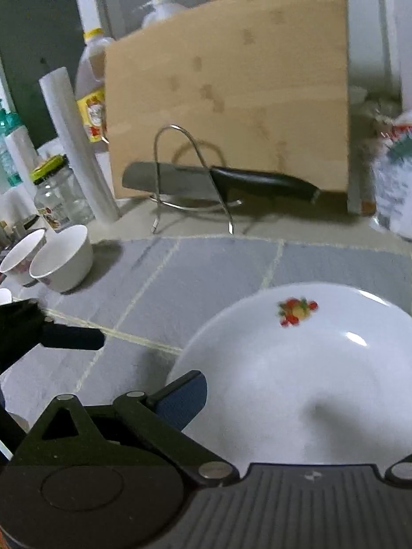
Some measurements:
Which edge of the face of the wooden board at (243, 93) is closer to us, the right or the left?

right

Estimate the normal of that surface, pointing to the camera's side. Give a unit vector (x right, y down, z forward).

[-0.53, 0.40, -0.75]

